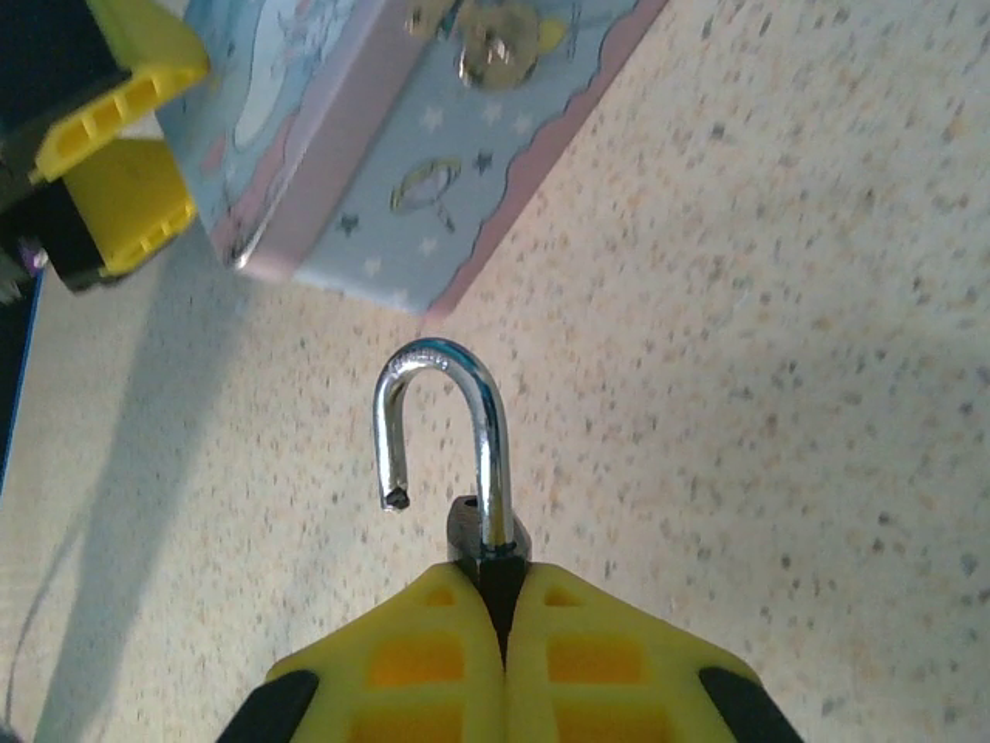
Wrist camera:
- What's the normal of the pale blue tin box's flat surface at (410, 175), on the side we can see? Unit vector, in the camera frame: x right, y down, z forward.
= x=0.53, y=0.64, z=-0.55
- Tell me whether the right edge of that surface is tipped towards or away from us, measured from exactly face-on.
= Away
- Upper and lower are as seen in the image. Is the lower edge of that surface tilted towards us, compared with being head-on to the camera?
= No
